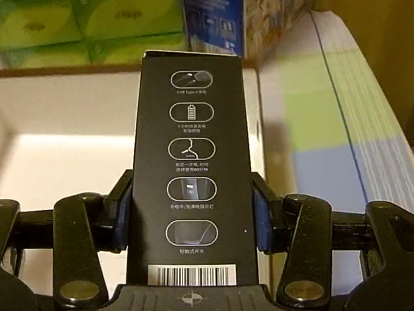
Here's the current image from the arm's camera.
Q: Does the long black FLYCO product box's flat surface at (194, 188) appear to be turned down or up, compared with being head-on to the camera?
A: up
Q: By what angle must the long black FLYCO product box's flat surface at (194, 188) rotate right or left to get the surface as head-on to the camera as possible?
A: turn it left by 2°
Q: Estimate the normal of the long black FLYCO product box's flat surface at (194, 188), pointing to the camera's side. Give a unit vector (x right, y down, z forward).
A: x=0.05, y=-0.48, z=-0.87
